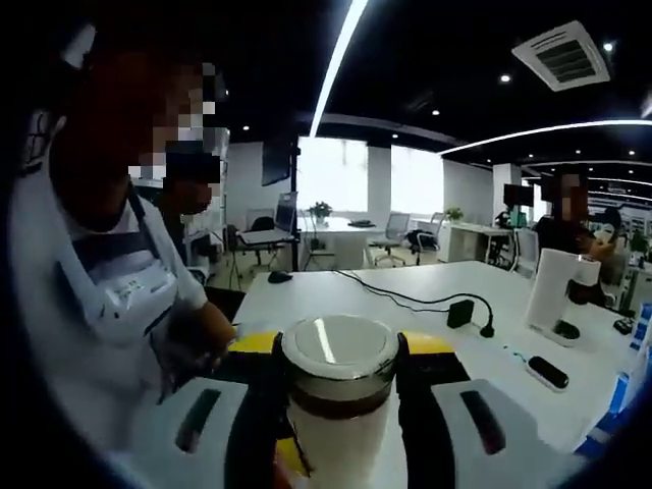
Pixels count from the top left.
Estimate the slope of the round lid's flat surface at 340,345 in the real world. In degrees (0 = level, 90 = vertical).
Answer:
4 degrees
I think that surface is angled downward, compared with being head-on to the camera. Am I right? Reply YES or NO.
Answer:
NO
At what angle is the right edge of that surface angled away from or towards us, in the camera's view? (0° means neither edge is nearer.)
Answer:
2 degrees away
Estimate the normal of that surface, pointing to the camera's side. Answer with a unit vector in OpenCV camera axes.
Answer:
(0.01, -0.97, -0.26)
